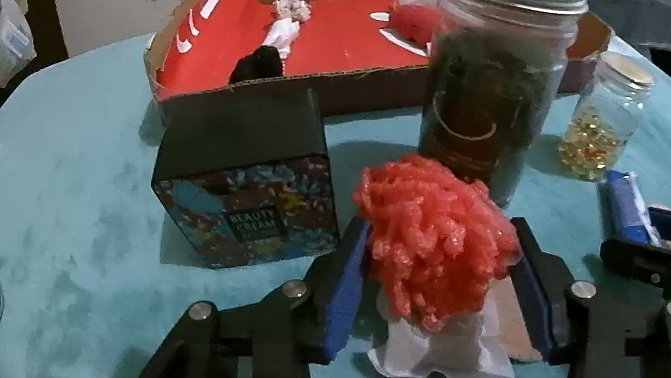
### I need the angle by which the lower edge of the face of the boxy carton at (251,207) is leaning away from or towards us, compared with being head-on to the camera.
52 degrees away from us.

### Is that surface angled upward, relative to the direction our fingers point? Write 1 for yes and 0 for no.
0

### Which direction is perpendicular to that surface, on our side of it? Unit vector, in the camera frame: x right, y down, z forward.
x=0.17, y=0.76, z=-0.63

